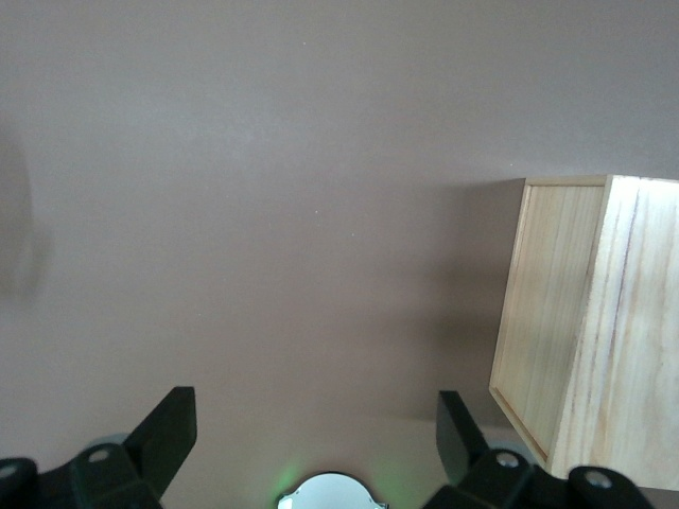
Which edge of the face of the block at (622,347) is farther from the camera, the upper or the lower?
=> the lower edge
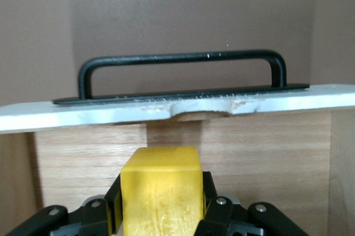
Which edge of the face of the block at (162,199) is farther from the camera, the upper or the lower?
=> the lower edge
